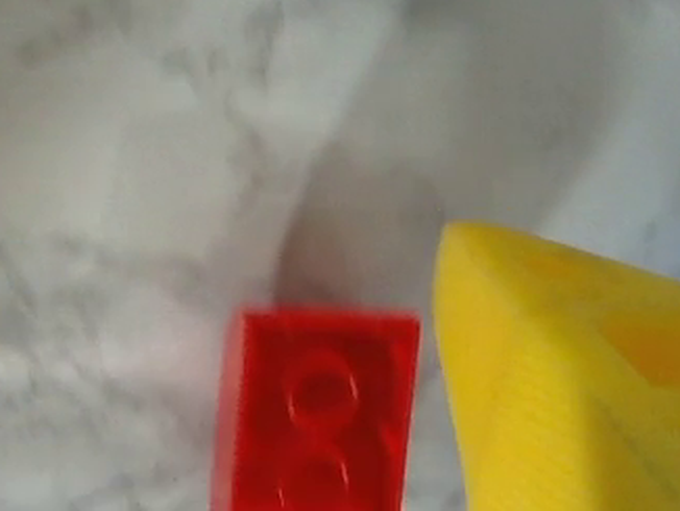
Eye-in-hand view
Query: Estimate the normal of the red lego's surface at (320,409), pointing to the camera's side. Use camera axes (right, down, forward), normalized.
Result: [0.32, 0.33, -0.89]
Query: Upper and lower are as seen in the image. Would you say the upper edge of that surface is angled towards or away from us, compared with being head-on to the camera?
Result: towards
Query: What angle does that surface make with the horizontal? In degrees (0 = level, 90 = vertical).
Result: 2 deg
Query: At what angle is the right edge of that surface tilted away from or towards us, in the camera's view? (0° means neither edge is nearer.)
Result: 19 deg away
